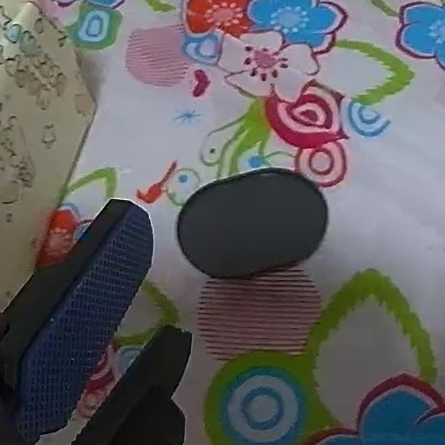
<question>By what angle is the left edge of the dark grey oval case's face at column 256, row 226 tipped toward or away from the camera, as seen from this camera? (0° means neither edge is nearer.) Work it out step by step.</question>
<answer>Normal (right, down, forward): [-0.10, -0.44, -0.89]
Result: Away by 3 deg.</answer>
